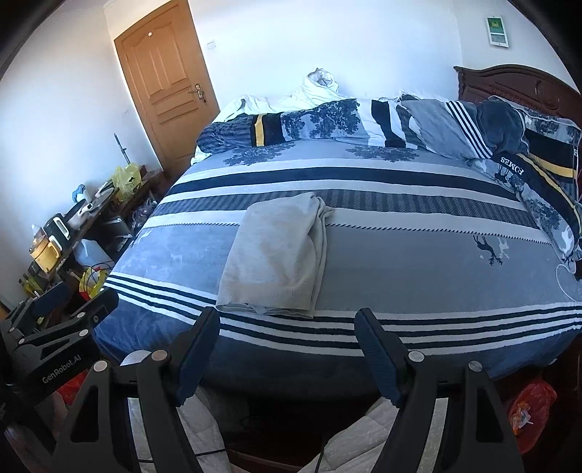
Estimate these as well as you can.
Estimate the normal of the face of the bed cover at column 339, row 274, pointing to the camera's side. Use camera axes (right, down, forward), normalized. x=-0.16, y=-0.72, z=-0.68
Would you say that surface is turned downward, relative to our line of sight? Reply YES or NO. NO
